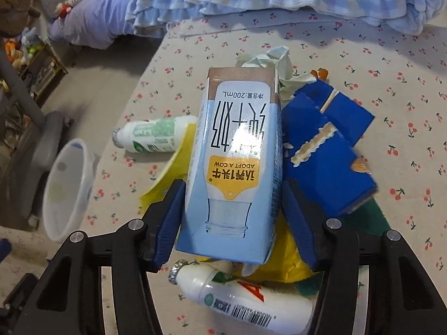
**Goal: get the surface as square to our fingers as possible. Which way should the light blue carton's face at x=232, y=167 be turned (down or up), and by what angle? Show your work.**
Normal (right, down, forward): [-0.22, -0.28, -0.93]
Fingers: [0.05, -0.42, 0.90]
Result: Turn it down by 41°.

